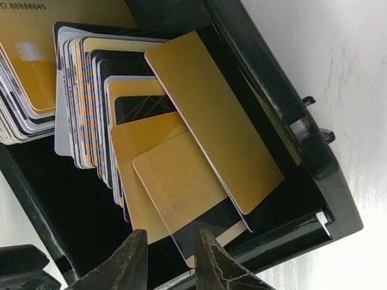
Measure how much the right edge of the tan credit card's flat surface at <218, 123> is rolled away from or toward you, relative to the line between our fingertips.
24 degrees away from me.

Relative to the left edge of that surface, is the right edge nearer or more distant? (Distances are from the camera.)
More distant.

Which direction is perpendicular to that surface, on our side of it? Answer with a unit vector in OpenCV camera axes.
[0.45, -0.32, -0.84]

